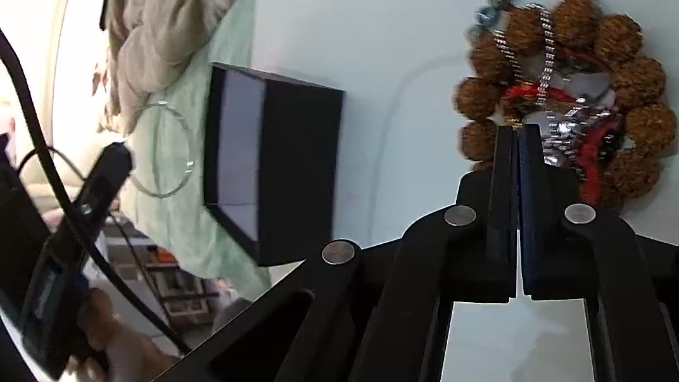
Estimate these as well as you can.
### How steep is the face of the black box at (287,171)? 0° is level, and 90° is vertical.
87 degrees

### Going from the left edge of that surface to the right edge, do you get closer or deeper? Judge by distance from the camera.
Deeper

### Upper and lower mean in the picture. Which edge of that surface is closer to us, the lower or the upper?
The upper edge

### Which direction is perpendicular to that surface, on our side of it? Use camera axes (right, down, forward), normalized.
x=0.62, y=0.28, z=-0.74

